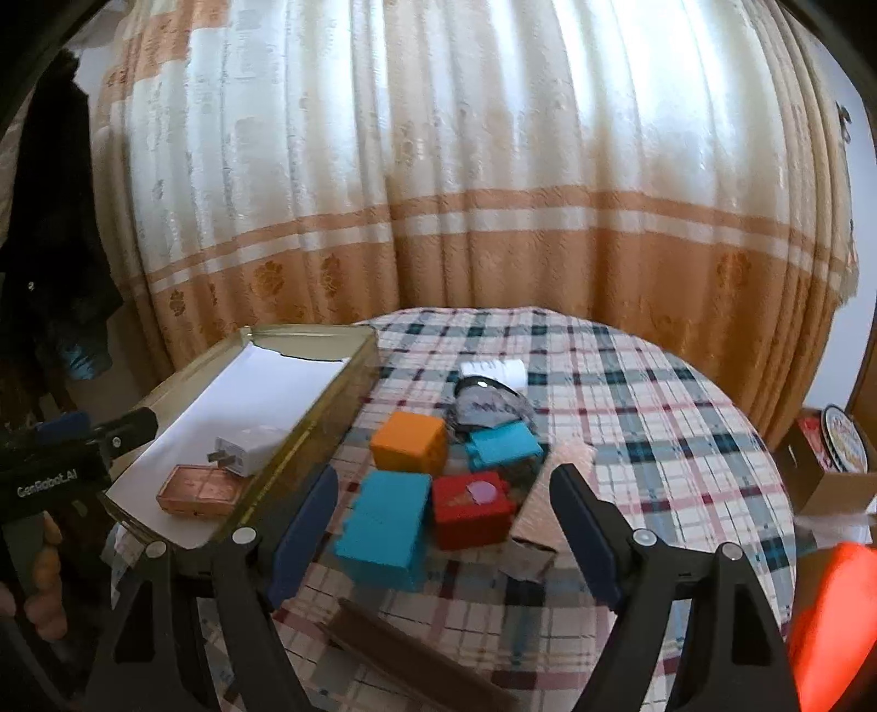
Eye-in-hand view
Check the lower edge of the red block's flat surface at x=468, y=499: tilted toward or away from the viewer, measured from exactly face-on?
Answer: toward
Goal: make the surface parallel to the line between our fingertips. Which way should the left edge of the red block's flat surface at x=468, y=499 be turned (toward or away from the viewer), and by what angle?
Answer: turn it toward the viewer by 5°
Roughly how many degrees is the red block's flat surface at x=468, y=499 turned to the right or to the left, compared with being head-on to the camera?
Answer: left by 2°
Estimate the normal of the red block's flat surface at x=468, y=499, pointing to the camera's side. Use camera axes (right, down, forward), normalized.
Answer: [-0.08, -0.88, -0.47]
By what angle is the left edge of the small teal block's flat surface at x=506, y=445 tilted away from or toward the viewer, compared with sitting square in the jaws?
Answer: away by 5°
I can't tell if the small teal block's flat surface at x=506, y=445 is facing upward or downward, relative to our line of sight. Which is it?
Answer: up
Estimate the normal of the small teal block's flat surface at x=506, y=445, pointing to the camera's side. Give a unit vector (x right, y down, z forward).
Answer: [-0.10, -0.87, -0.48]
